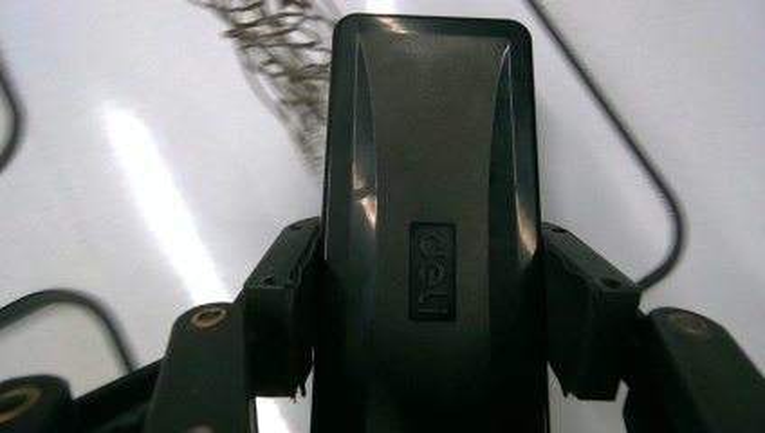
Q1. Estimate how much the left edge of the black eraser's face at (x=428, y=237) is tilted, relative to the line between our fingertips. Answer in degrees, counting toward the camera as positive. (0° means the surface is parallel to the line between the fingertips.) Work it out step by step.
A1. Normal (right, down, forward): (0.00, -0.18, -0.98)
Line between the fingertips: (1.00, 0.01, 0.01)
Result: 0

